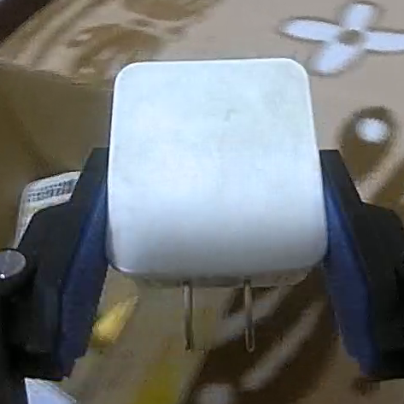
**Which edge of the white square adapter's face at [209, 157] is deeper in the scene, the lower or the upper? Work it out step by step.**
Normal (right, down, forward): x=0.00, y=-0.37, z=-0.93
Result: Upper

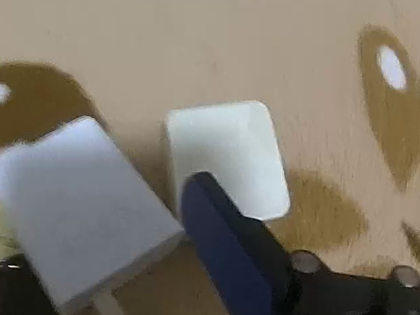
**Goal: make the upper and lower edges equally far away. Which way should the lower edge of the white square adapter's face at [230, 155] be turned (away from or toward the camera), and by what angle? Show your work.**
Normal (right, down, forward): x=0.19, y=-0.35, z=-0.92
Result: Turn it 21 deg away from the camera

